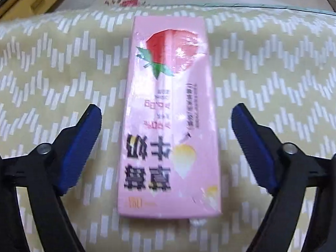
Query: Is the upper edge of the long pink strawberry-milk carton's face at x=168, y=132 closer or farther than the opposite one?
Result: Farther
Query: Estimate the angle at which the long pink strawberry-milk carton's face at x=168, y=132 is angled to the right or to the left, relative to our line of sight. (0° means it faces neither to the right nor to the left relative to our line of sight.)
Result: Right by 3 degrees
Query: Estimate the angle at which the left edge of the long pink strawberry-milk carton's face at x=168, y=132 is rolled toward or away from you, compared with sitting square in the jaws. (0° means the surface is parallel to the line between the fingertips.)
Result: Toward by 1 degree
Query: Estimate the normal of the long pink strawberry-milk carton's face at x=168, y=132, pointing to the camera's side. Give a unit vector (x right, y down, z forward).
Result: x=0.05, y=-0.22, z=-0.97
